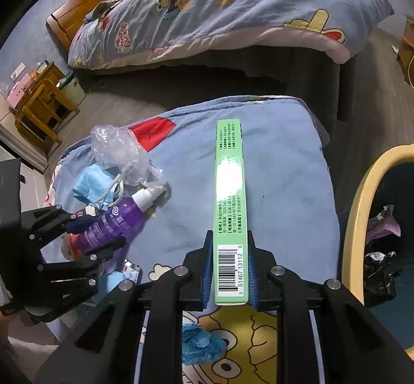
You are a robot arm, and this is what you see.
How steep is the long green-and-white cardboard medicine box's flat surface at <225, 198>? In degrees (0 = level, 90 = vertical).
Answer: 8°
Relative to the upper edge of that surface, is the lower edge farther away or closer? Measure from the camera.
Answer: closer
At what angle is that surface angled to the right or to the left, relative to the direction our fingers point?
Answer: left by 4°
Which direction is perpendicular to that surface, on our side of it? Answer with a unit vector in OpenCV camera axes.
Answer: (-0.17, -0.39, -0.91)
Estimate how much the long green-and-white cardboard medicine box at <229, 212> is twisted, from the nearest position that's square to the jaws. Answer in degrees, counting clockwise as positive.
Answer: -1
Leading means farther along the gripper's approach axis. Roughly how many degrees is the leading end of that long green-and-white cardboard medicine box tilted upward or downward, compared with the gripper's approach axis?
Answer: up by 53°
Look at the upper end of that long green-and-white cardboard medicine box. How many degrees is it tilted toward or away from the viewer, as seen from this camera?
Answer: away by 22°
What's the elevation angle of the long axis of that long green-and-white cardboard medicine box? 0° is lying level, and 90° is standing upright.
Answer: 1°
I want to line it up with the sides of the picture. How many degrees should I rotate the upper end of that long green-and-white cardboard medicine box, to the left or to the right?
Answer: turn it right by 1°
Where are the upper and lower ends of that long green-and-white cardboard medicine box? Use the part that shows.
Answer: <227, 119> and <231, 305>
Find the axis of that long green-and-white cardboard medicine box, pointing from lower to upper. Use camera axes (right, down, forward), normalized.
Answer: (0.03, -0.92, 0.39)
